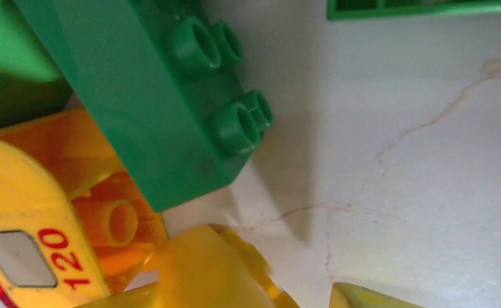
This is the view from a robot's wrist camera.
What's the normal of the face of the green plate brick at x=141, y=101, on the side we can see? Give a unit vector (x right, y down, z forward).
x=-0.24, y=0.34, z=-0.91
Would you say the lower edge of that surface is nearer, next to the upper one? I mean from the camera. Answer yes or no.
no
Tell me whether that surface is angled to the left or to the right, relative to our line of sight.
to the left
